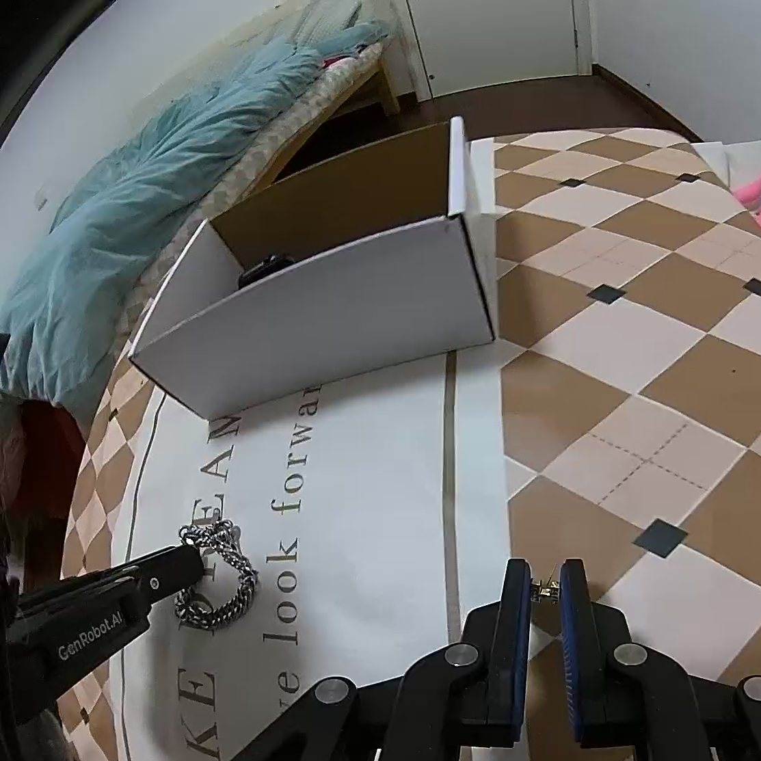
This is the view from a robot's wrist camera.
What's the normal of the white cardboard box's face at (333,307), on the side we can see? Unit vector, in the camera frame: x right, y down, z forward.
[-0.03, 0.80, -0.59]
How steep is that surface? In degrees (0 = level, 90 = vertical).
89°
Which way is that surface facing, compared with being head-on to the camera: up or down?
down
